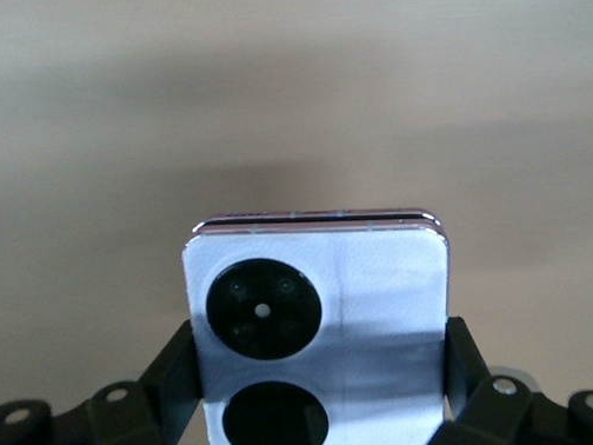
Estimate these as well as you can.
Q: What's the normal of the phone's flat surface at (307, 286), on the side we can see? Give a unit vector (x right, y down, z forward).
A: x=-0.05, y=0.31, z=-0.95
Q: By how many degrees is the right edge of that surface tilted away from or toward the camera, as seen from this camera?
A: toward by 2°
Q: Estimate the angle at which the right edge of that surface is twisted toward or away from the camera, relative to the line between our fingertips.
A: away by 3°
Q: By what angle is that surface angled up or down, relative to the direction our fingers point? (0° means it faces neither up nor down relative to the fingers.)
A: down by 4°
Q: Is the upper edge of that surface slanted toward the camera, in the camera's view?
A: yes
